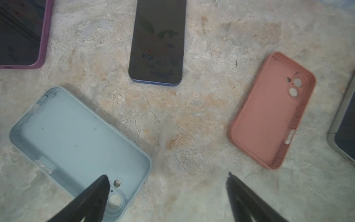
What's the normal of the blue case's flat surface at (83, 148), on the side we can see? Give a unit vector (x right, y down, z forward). [0.16, -0.18, -0.97]
